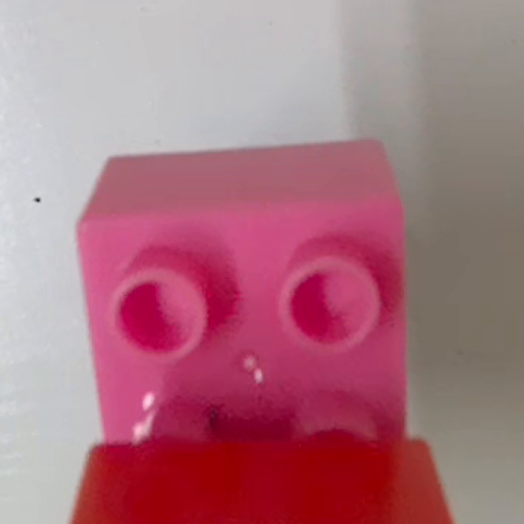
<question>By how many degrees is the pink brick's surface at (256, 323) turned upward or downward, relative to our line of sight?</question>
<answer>downward by 17 degrees</answer>
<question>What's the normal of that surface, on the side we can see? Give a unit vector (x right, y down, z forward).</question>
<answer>[0.02, 0.24, -0.97]</answer>
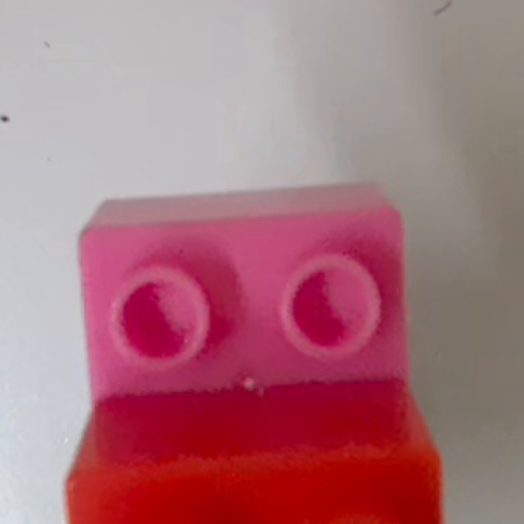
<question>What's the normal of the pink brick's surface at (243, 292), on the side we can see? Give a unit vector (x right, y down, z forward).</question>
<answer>[0.01, 0.08, -1.00]</answer>
